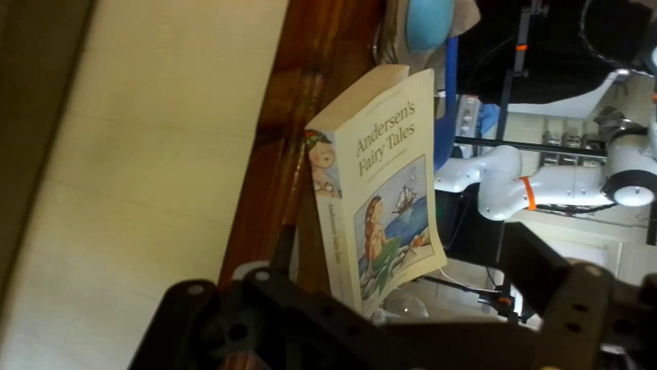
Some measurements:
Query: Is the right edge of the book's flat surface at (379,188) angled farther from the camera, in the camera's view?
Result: yes
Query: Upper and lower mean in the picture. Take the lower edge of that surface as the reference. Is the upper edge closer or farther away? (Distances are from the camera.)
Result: closer
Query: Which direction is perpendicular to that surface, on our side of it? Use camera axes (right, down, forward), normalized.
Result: (0.68, 0.32, -0.65)
